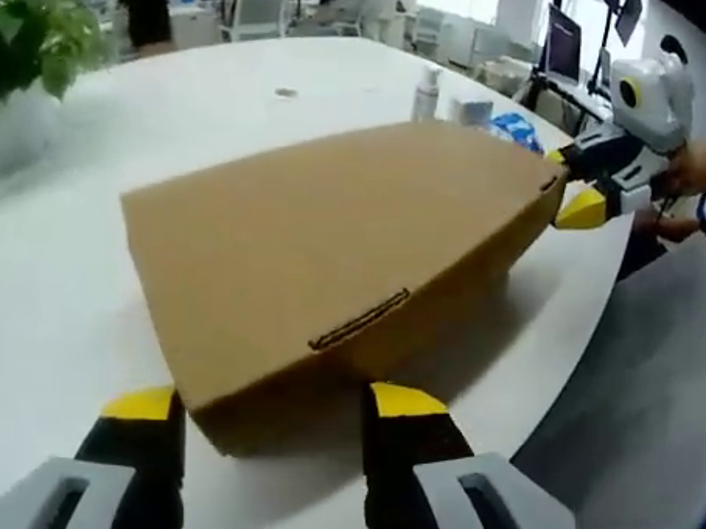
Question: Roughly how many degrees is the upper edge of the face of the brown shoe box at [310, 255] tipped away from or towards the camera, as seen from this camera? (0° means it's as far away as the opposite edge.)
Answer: 50 degrees away from the camera

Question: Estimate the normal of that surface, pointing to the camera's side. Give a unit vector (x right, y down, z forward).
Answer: [0.05, -0.75, -0.66]

